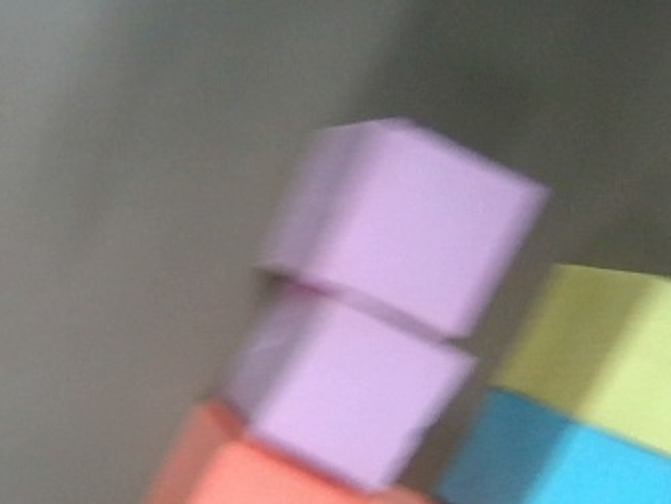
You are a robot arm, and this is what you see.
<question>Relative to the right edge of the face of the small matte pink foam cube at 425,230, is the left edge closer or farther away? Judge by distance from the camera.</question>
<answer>Closer.</answer>
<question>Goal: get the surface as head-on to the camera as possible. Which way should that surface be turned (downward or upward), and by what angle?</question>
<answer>Turn it upward by 2°.</answer>
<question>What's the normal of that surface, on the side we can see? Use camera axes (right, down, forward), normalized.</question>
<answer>[0.31, 0.06, -0.95]</answer>
